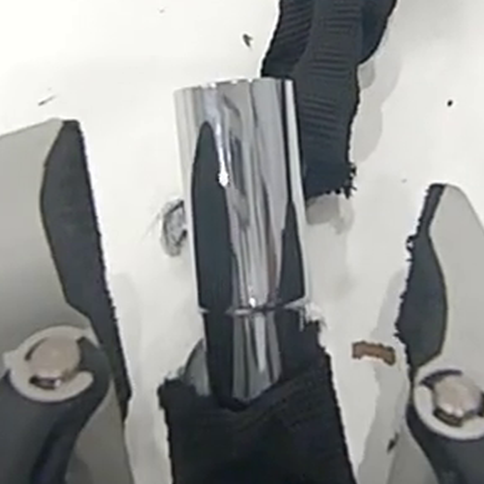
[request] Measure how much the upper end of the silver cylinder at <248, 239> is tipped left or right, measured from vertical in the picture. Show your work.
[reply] Ends: upper <233, 81>; lower <265, 399>
Result: 6 degrees left
